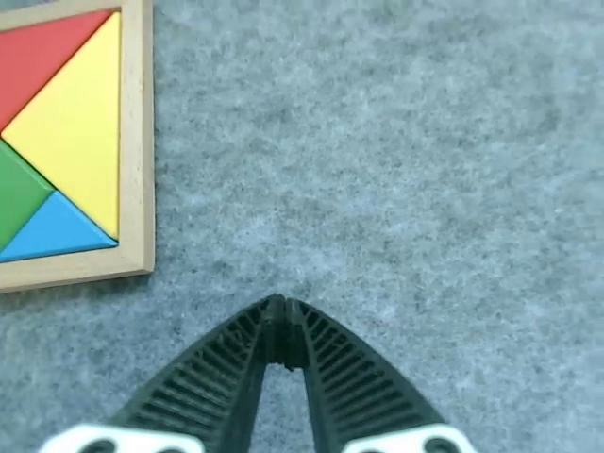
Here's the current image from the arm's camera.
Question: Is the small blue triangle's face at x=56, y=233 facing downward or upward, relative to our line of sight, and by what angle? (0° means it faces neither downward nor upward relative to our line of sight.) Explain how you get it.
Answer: Normal (right, down, forward): x=-0.16, y=-0.20, z=-0.97
Result: 14° upward

